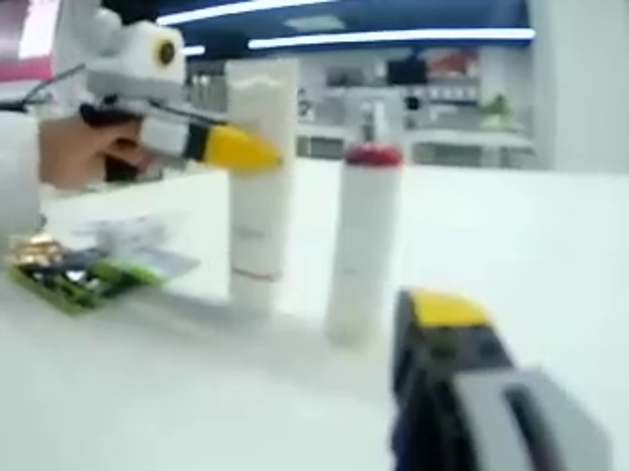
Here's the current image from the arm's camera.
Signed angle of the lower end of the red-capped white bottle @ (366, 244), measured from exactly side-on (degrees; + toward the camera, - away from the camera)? -20
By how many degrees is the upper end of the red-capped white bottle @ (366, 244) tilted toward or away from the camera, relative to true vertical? toward by 1°
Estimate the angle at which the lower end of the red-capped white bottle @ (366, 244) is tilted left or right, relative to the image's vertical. left by 6°
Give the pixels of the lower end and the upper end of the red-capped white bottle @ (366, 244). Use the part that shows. (352, 344) and (372, 142)
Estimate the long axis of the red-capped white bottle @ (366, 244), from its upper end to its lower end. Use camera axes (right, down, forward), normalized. (-0.04, 0.95, 0.31)
